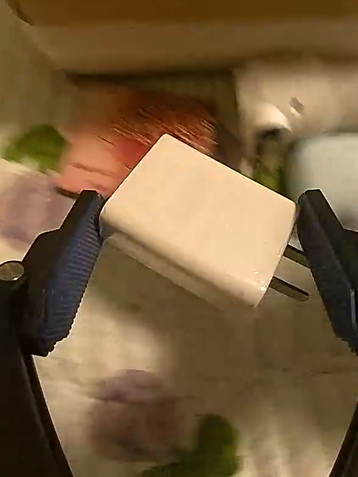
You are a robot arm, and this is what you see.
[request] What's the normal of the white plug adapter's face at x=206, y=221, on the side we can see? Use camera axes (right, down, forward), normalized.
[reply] x=0.10, y=-0.44, z=-0.89
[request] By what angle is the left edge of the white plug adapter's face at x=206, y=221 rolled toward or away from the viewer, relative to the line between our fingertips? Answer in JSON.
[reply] {"direction": "toward", "degrees": 8}
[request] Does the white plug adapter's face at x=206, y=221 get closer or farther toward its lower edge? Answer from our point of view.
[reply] Closer.
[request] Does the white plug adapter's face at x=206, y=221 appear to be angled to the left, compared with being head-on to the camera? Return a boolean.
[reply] False
